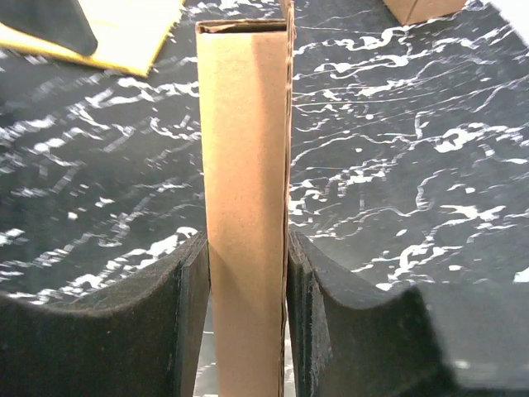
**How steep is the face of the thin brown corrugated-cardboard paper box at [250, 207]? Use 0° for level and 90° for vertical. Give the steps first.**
Normal (right, down, forward): [-0.07, 0.34, -0.94]
Up: [0.01, -0.38, -0.92]
Result: 42°

